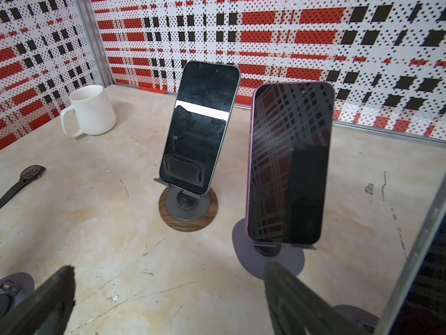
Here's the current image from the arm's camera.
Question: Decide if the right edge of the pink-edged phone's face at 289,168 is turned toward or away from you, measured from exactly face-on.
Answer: Away

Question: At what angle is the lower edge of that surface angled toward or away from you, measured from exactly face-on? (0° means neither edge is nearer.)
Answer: Away by 8 deg

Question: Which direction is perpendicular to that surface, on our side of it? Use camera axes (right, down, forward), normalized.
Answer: x=0.14, y=0.12, z=-0.98

